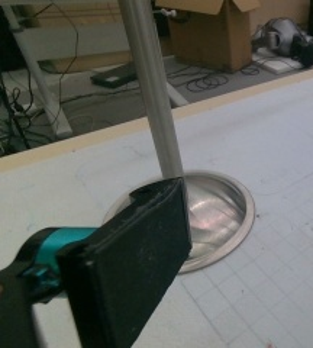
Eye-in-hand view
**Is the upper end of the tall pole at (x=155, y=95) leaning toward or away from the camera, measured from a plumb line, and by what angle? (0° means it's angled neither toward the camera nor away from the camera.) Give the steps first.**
Ends: upper (x=135, y=0); lower (x=172, y=177)
Axis, lower to upper (right, down, forward): (-0.19, -0.80, -0.57)
Up: (-0.20, -0.79, -0.58)
Result: 1° away

